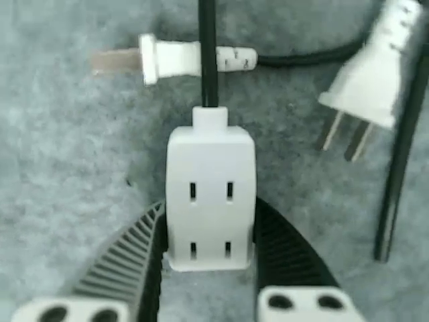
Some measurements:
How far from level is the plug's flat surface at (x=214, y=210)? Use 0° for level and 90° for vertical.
3°.
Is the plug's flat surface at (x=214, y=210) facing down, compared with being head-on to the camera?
Yes.
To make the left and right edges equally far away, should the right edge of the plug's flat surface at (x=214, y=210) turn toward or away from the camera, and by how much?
Turn it toward the camera by 1°.
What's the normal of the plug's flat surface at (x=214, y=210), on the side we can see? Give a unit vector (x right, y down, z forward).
[0.02, 0.26, -0.97]
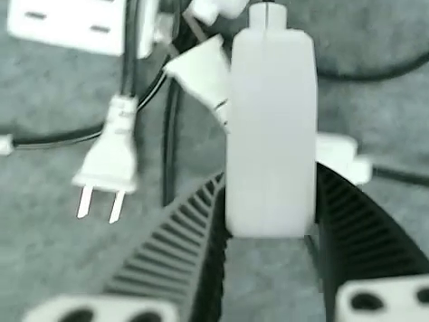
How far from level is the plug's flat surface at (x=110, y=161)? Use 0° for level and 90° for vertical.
1°.
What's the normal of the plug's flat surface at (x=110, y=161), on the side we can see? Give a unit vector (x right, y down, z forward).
[-0.01, 0.19, -0.98]
